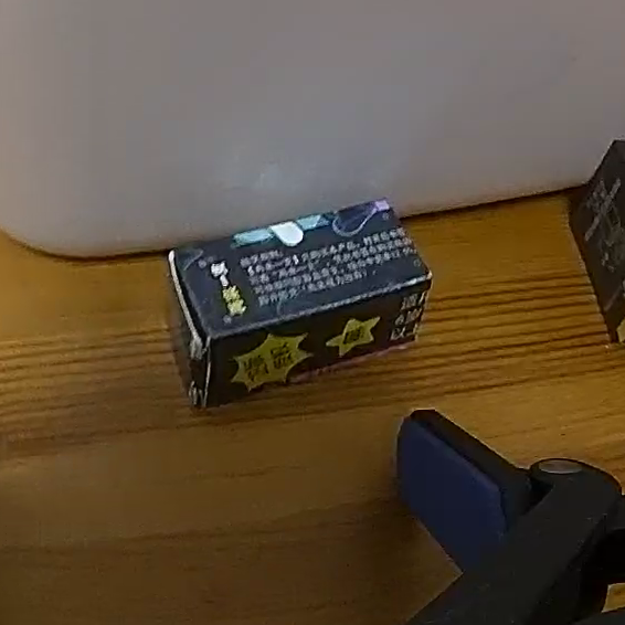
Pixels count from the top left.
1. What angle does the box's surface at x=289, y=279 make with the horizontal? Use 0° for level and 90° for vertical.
0°.
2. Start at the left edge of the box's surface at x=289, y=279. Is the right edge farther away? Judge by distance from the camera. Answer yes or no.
Yes.
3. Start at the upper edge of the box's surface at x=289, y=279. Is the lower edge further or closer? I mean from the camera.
Closer.
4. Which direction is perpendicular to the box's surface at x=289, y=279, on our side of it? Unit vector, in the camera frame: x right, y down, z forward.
[0.17, -0.57, -0.80]
